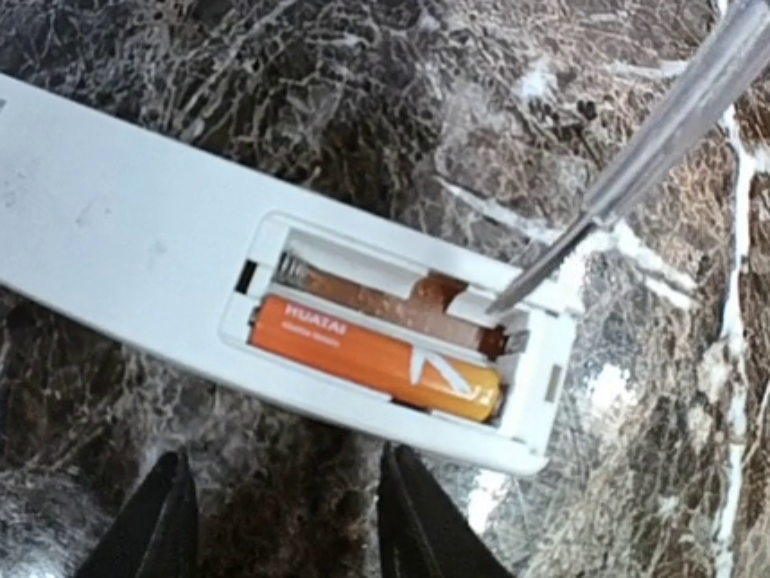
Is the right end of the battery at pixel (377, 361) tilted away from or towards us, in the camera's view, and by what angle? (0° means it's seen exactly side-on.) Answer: away by 12°
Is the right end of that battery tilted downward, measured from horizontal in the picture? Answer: yes
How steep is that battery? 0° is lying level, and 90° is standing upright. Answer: 1°
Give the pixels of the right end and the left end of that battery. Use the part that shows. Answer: (500, 400) and (256, 317)
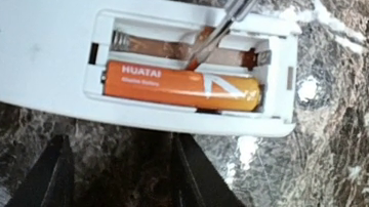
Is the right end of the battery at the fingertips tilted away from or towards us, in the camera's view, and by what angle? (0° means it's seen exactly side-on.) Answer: away by 14°
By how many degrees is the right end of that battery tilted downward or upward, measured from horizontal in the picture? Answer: down by 7°
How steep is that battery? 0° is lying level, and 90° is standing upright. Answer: 1°
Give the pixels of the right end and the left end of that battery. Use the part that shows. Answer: (260, 96) and (105, 77)
